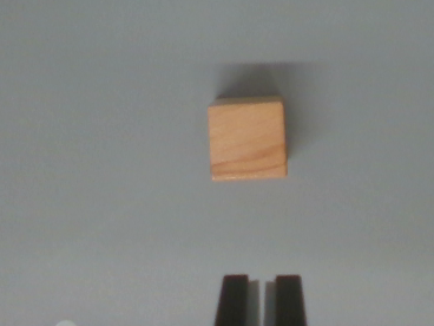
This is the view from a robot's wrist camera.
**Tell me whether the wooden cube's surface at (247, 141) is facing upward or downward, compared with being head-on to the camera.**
Downward.

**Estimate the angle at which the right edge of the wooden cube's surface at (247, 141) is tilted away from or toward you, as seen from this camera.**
Toward me by 3°.

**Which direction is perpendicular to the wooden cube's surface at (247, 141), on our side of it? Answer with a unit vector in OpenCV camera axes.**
[-0.09, 0.20, -0.98]

